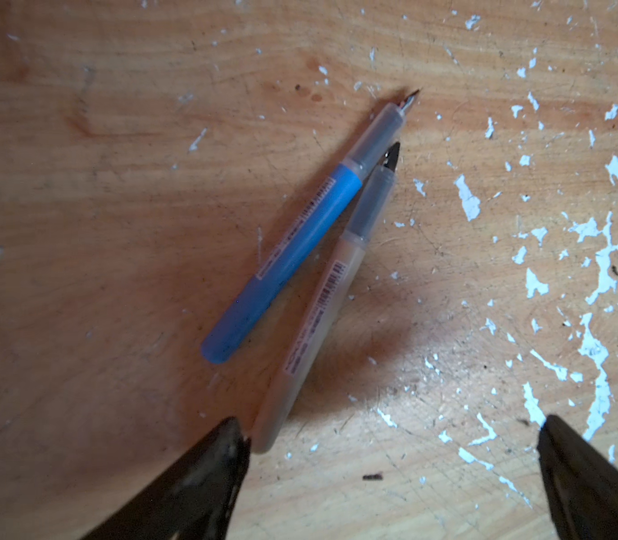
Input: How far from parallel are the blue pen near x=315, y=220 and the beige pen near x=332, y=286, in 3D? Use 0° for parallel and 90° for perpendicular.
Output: 12°
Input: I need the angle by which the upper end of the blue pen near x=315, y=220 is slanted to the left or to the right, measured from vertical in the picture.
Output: right by 37°
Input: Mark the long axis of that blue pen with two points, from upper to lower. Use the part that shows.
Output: x=415, y=87 and x=208, y=360
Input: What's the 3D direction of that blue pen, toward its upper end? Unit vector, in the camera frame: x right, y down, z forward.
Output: [0.61, -0.79, -0.04]
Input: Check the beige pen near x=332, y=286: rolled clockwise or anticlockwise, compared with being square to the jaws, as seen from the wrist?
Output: clockwise
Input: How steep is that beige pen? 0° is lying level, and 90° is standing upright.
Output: 0°
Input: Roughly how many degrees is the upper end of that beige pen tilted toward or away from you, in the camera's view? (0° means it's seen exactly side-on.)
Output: toward by 5°
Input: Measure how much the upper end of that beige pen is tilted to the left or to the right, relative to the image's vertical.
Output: right by 25°
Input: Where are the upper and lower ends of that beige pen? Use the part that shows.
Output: x=398, y=142 and x=256, y=453
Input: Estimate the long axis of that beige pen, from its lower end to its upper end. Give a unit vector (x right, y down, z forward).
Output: [0.43, -0.90, -0.05]
